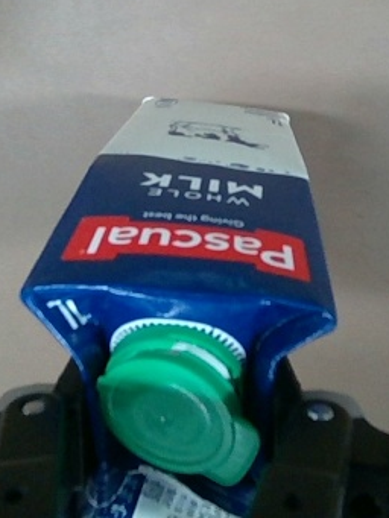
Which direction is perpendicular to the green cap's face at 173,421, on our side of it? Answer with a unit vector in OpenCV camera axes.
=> [-0.24, 0.49, -0.84]
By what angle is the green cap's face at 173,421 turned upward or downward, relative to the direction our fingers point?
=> 15° downward
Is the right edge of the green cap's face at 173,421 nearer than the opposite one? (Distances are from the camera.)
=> yes
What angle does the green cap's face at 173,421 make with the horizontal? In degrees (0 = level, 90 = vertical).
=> 15°
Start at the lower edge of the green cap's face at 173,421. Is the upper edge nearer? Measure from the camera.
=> yes
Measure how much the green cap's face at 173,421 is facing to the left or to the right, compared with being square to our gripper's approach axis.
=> 12° to the left
